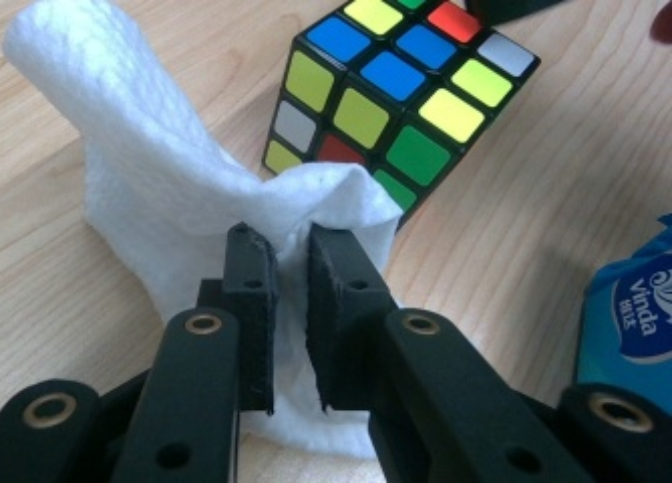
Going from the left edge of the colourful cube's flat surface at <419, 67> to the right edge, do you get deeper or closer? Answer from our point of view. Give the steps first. Normal (right, down, forward): x=0.23, y=-0.43, z=-0.87
Result: deeper
